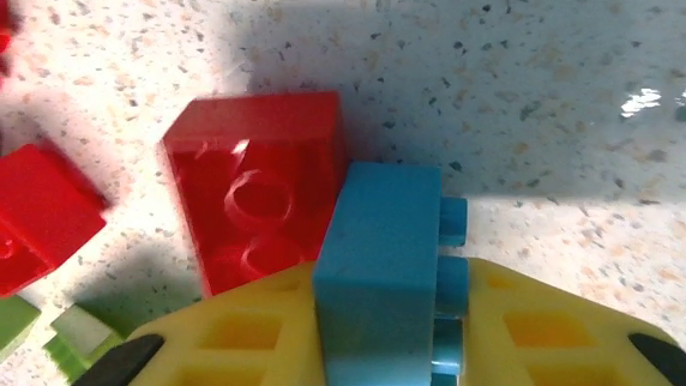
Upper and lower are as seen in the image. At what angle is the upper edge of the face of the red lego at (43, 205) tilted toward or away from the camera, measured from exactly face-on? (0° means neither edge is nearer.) Away by 19°
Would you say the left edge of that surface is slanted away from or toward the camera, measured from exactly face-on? Toward
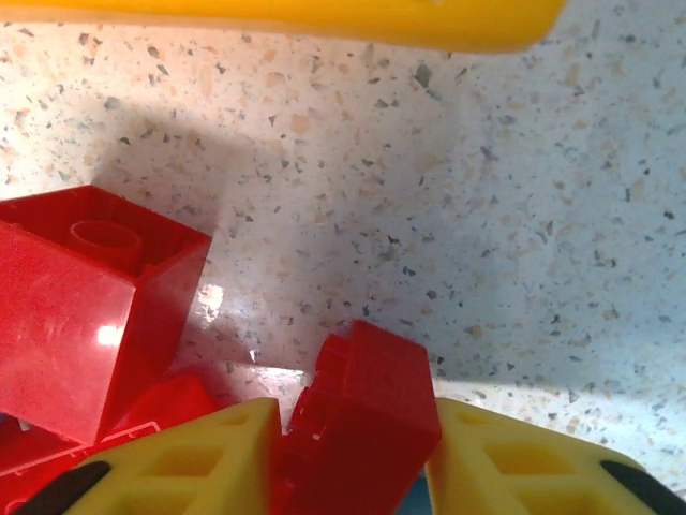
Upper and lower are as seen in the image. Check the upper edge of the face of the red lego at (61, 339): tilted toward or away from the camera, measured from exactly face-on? Toward
